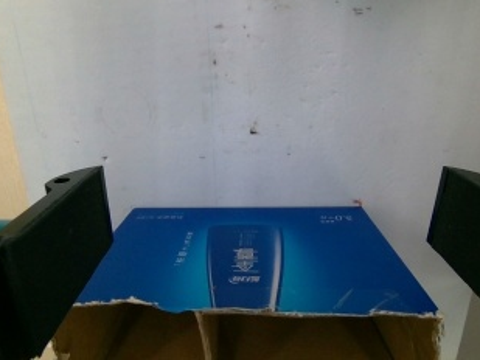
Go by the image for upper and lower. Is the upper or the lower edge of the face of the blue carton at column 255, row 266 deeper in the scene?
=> Upper.
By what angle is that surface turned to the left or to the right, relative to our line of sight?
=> Right by 1°.
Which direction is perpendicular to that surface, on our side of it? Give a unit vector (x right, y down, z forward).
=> (-0.01, -0.95, -0.32)
